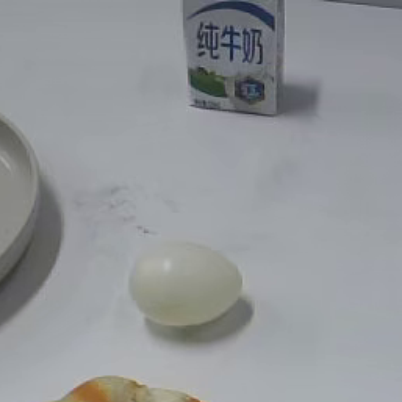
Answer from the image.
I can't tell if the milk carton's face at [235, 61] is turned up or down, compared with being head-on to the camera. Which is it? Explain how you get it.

Normal (right, down, forward): [-0.24, 0.60, -0.77]
Result: down

